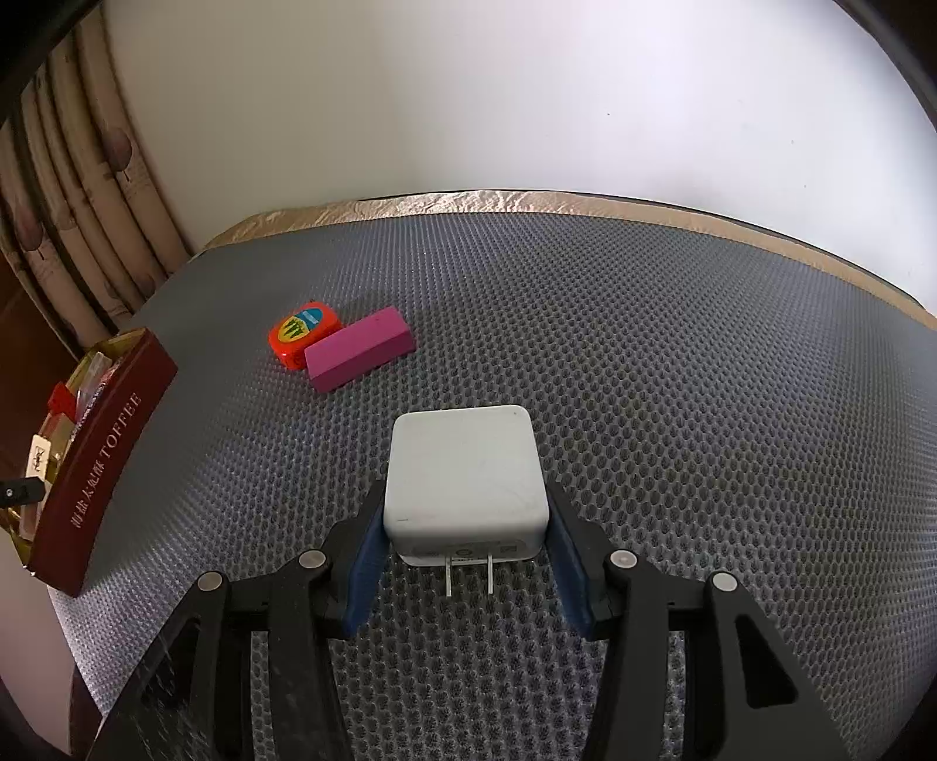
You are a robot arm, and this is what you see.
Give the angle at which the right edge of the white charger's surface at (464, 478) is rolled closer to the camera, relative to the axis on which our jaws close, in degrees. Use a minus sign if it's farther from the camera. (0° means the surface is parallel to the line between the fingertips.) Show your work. Normal (right, down, forward): x=-0.09, y=-0.69, z=-0.72
Line between the fingertips: x=1.00, y=0.00, z=0.01
Result: 6
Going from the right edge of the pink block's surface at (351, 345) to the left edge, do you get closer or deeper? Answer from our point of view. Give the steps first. Normal (right, down, forward): x=-0.13, y=-0.60, z=-0.79
Result: Deeper.
